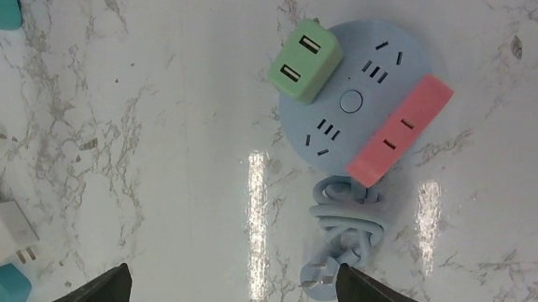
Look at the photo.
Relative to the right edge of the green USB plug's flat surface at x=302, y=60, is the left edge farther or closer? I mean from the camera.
Farther.
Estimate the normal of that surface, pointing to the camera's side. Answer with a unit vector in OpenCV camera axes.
[-0.28, 0.05, -0.96]
